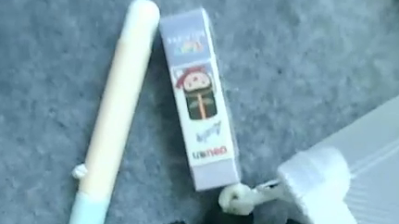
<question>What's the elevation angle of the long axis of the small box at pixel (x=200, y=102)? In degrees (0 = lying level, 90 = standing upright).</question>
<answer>0°.</answer>
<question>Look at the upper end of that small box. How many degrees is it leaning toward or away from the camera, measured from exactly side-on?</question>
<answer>Away from the camera by 6°.</answer>
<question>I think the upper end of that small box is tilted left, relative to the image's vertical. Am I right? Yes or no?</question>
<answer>Yes.</answer>
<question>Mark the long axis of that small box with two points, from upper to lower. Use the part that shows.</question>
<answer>(x=183, y=12) and (x=217, y=187)</answer>
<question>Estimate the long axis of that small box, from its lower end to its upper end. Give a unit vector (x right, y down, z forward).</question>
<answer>x=-0.19, y=-0.98, z=0.09</answer>
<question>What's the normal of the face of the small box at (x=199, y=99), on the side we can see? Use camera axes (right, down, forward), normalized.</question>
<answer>x=-0.06, y=-0.08, z=-1.00</answer>
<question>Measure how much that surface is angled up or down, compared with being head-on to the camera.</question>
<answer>Up by 6°.</answer>
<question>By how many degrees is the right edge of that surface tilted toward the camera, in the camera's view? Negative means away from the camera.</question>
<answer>4</answer>
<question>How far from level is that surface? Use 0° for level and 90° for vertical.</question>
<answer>1°.</answer>
